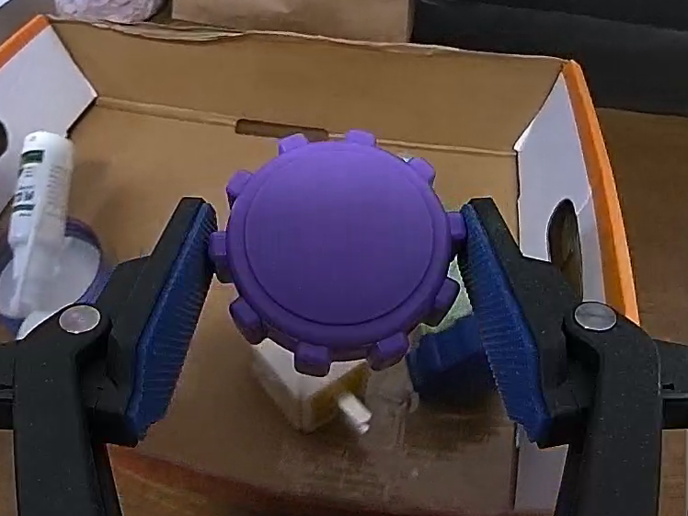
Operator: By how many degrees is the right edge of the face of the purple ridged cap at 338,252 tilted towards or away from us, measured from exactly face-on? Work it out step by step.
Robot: Normal (right, down, forward): x=0.03, y=-0.24, z=-0.97
Result: Away by 1°
